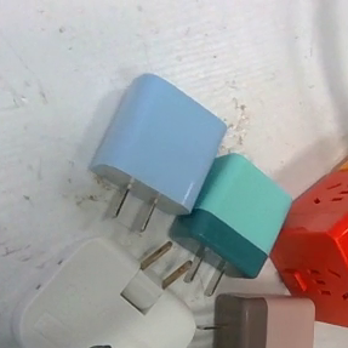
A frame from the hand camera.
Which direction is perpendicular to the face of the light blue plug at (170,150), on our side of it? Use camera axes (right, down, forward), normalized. [0.40, -0.10, -0.91]
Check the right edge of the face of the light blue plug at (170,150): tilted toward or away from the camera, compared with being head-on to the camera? away from the camera
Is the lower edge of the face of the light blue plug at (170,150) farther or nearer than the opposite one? nearer
